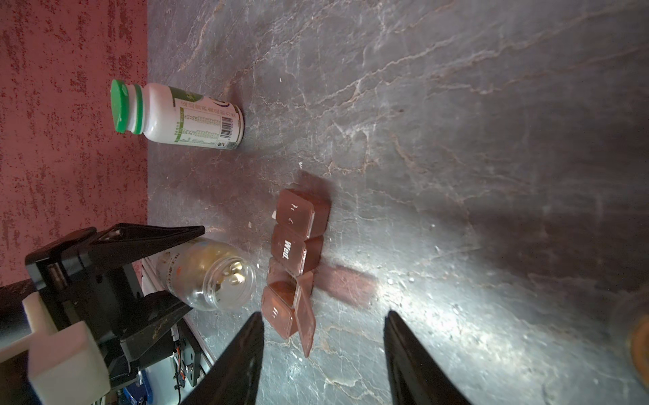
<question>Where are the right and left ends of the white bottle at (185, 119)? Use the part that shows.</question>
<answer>(243, 131) and (110, 103)</answer>
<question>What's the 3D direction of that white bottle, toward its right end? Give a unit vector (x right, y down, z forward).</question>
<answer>[0.70, -0.02, 0.71]</answer>
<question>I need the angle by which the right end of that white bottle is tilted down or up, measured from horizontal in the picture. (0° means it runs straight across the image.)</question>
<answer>down by 12°</answer>
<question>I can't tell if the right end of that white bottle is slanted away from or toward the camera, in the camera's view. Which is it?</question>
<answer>away</answer>
